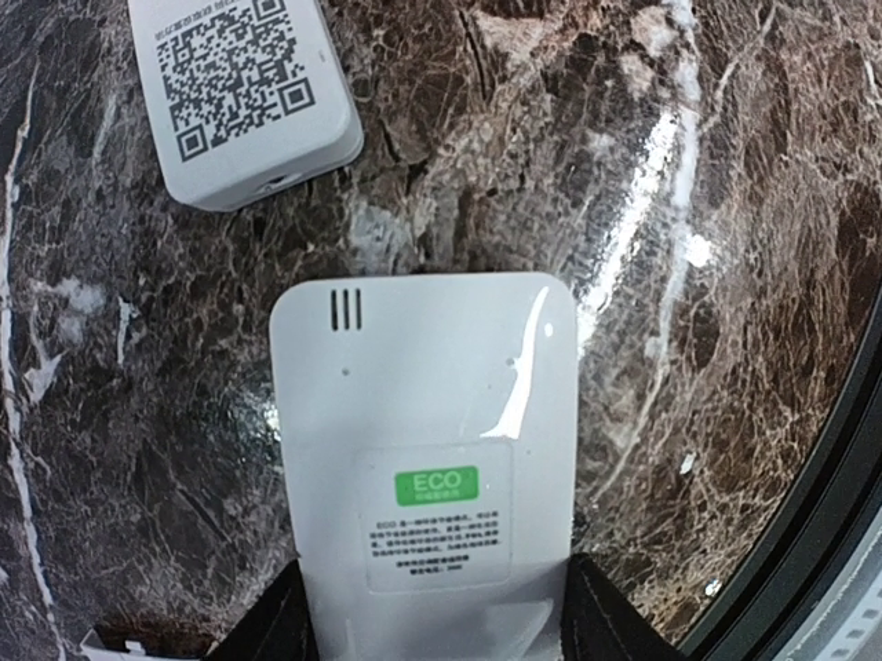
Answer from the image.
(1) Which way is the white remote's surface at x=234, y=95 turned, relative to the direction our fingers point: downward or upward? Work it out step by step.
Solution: Normal (right, down, forward): [0.03, 0.16, -0.99]
Fingers: [-0.02, -0.40, 0.92]
Result: Upward.
